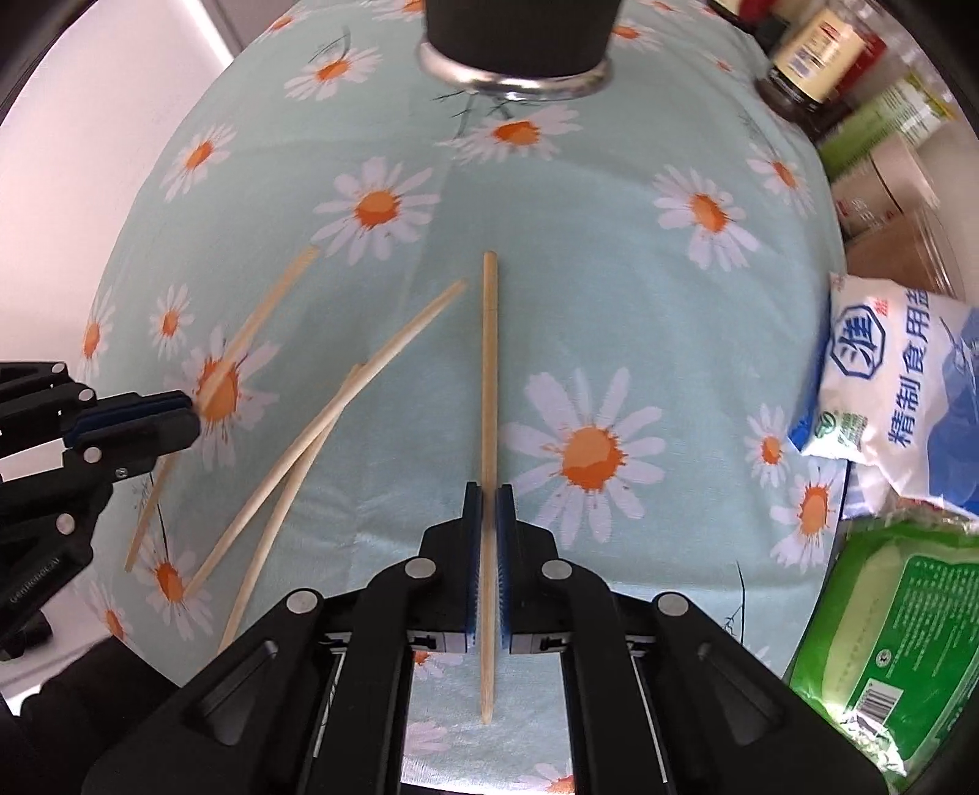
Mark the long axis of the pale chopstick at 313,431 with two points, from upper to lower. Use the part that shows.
463,280 and 186,596
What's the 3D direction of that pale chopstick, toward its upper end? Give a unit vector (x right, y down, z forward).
x=0.69, y=-0.71, z=0.11
